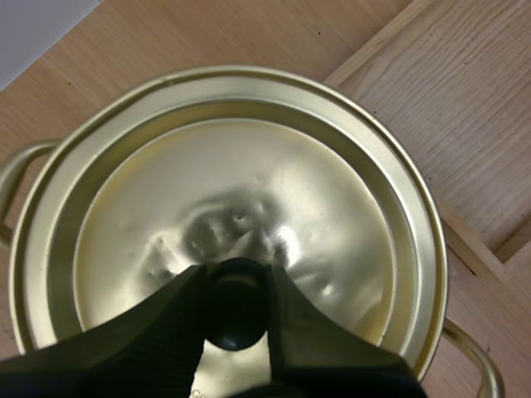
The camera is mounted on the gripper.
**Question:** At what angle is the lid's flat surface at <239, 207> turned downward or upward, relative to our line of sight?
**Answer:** Down by 4 degrees

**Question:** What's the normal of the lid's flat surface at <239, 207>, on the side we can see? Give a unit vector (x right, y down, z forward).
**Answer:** (0.03, 0.04, -1.00)

